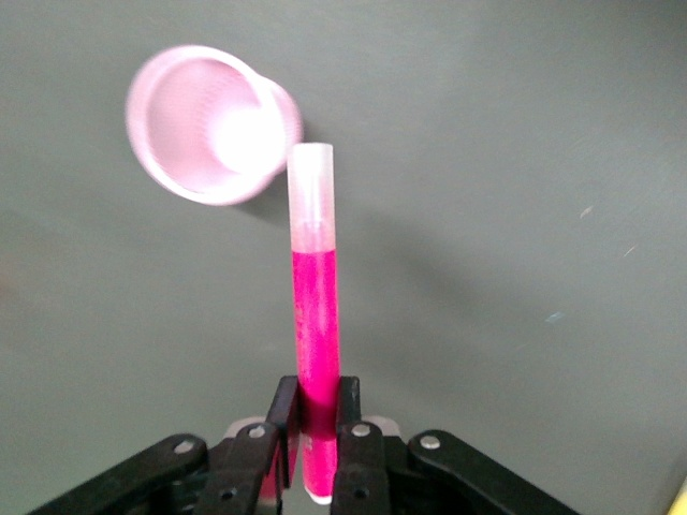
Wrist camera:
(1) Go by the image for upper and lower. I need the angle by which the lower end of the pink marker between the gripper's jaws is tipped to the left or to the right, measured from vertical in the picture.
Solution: To the right by 3°
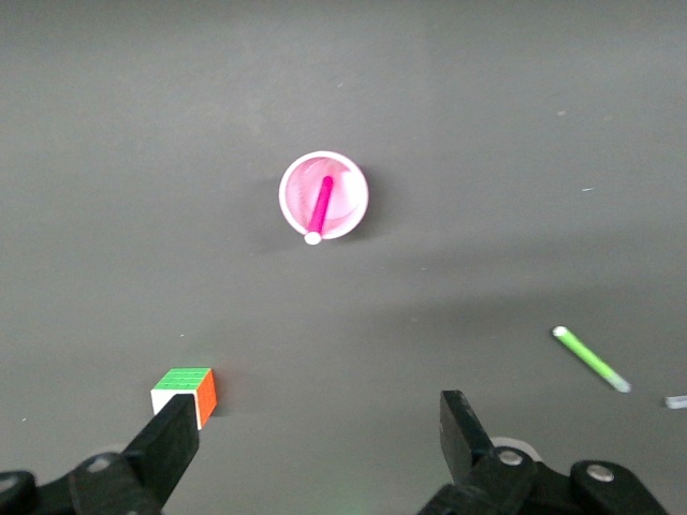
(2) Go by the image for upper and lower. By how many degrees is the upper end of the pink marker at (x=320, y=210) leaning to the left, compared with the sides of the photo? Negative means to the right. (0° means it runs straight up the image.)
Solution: -15
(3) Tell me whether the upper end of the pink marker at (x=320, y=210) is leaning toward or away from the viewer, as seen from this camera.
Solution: Away from the viewer
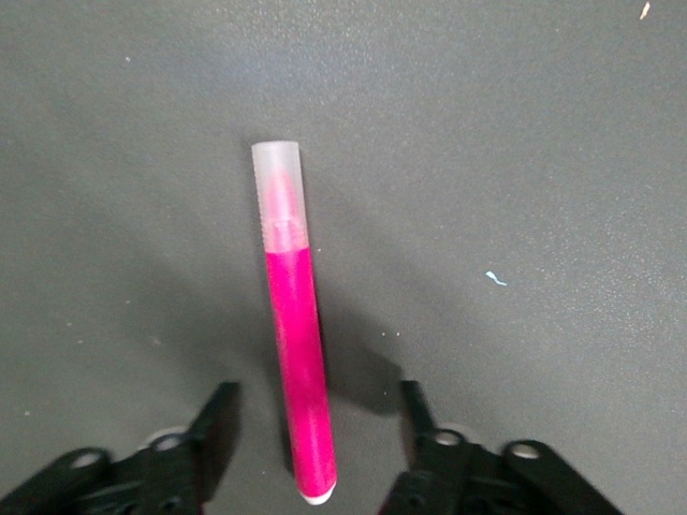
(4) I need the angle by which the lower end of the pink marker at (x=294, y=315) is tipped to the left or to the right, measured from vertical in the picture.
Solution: To the right by 7°
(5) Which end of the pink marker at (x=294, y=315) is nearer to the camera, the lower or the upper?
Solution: The upper end
